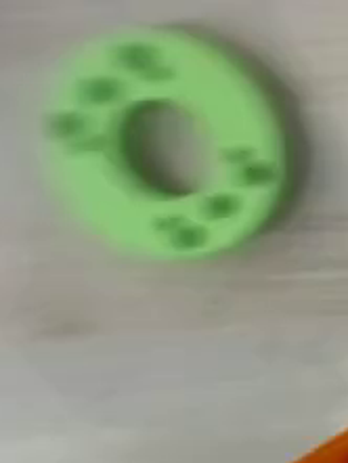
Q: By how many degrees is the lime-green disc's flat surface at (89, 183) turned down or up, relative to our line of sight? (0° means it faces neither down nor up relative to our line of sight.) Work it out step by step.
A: Normal (right, down, forward): (-0.44, 0.17, -0.88)
Result: 8° down.
